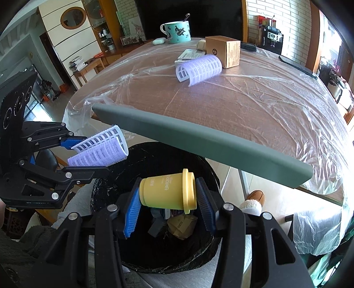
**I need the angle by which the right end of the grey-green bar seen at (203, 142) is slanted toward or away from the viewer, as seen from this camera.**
20° toward

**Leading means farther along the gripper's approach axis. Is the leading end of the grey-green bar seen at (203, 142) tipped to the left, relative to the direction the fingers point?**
Yep

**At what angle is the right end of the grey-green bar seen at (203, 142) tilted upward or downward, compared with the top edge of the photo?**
19° down

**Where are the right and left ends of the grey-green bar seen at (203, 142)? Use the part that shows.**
(310, 183) and (91, 109)

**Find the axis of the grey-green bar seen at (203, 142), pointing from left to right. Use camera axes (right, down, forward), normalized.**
[0.89, 0.31, -0.33]

